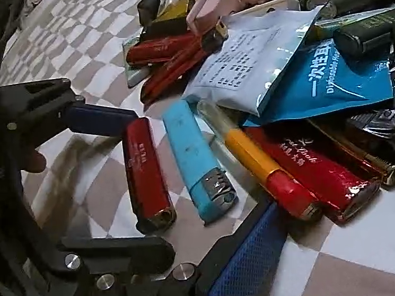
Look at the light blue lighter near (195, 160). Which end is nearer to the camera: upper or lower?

the lower end

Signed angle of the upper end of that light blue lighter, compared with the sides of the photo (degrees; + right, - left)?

-26

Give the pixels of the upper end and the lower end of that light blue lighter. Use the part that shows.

(171, 103) and (224, 215)

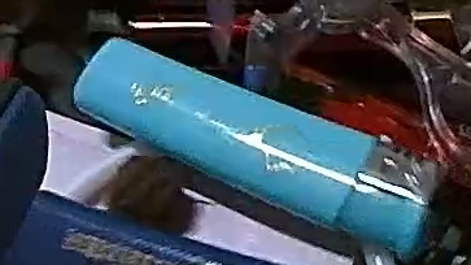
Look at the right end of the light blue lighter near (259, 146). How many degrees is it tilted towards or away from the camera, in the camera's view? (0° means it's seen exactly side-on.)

towards the camera by 28°

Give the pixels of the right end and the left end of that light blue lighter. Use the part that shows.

(437, 218) and (85, 63)

